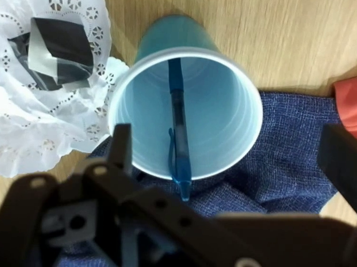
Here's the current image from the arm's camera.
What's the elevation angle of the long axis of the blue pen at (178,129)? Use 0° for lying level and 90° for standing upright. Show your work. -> Ends: lower (181,201); upper (176,58)
Axis, upper to lower (right, down, forward): (0.03, 0.85, -0.53)
Up: (0.13, 0.56, -0.82)
Result: 66°
